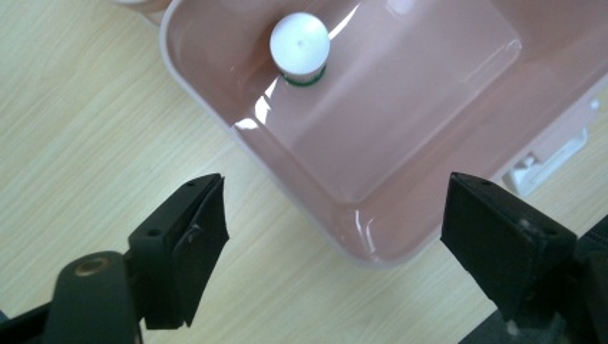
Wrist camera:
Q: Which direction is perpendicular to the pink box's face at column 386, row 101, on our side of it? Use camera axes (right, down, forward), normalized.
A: x=-0.02, y=0.07, z=-1.00
